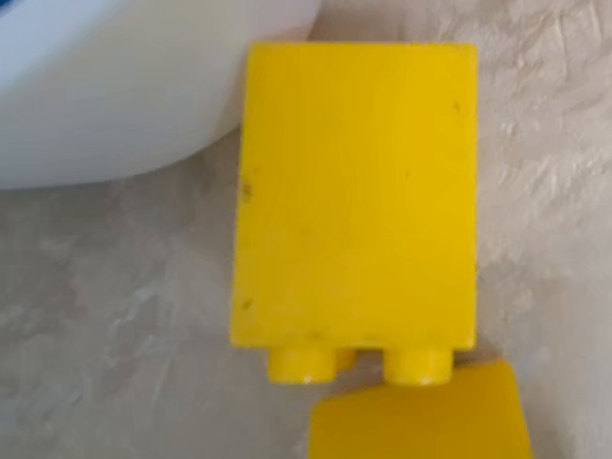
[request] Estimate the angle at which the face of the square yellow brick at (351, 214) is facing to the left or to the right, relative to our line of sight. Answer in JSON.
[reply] {"direction": "left", "degrees": 10}
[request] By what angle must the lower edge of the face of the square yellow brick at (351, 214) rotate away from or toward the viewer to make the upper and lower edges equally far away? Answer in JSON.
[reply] {"turn": "away", "degrees": 6}
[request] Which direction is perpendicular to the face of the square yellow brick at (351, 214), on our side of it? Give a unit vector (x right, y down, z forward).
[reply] [-0.24, -0.09, -0.97]
